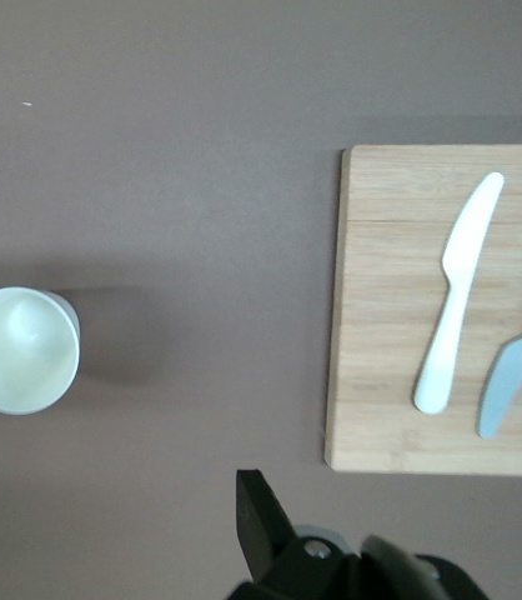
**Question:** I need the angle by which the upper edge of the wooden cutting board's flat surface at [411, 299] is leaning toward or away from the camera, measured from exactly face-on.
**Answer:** 8 degrees toward

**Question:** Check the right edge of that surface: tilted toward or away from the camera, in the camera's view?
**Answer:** Away

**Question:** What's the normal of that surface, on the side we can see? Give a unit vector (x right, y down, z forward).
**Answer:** [0.23, 0.12, -0.96]

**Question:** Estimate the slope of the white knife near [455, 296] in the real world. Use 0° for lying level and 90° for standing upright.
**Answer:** 1 degree

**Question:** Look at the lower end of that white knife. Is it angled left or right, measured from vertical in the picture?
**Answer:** Left

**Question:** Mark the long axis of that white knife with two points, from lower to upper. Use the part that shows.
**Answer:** [427, 413] and [485, 172]

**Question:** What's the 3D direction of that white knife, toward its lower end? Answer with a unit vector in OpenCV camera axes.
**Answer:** [-0.19, 0.98, 0.05]

